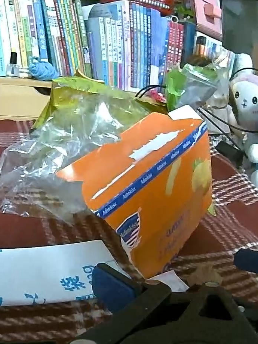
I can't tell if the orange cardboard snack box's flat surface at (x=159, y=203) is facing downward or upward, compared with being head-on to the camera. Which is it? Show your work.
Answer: Normal (right, down, forward): x=0.72, y=0.15, z=-0.67
Result: down
